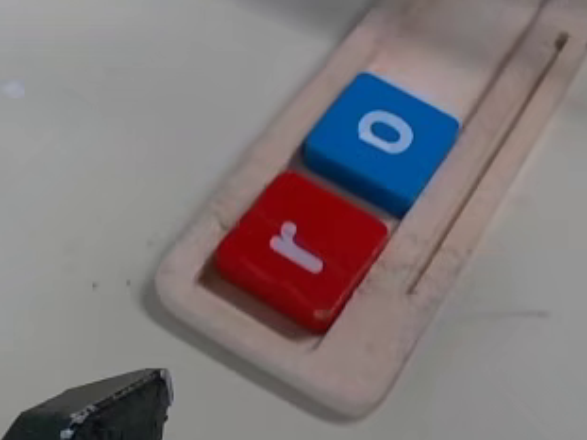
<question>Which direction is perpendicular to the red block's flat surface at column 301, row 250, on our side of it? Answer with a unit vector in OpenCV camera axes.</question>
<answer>[0.11, -0.55, -0.83]</answer>
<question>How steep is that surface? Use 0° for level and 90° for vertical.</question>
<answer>2 degrees</answer>
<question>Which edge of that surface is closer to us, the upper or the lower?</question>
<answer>The lower edge</answer>
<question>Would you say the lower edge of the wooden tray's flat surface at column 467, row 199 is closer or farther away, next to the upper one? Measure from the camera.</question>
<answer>Closer</answer>
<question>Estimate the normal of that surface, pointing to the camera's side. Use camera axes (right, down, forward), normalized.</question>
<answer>[0.07, -0.54, -0.84]</answer>
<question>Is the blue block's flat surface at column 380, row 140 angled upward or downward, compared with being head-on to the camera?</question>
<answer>Upward</answer>
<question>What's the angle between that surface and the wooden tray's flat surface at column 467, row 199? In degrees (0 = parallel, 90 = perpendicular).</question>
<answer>1 degree</answer>
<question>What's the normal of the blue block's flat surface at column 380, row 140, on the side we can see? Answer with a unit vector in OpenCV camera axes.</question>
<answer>[0.07, -0.53, -0.85]</answer>
